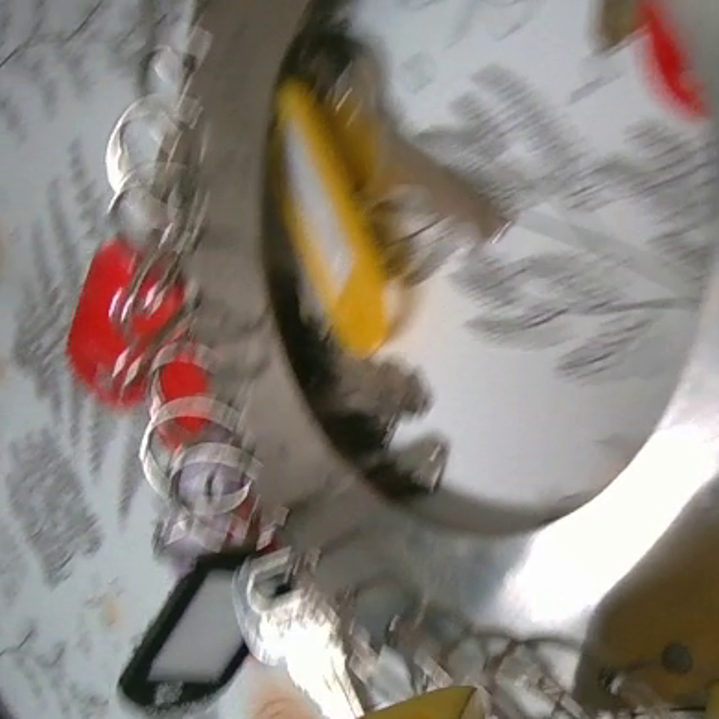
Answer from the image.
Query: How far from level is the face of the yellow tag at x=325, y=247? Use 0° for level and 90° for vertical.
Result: 7°
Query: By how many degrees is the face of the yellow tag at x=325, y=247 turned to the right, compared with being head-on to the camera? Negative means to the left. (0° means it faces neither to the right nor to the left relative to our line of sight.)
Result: -57
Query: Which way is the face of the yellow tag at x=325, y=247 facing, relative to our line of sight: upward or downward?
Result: Down
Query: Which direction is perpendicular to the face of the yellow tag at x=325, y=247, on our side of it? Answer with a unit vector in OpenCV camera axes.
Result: x=-0.81, y=0.19, z=-0.56
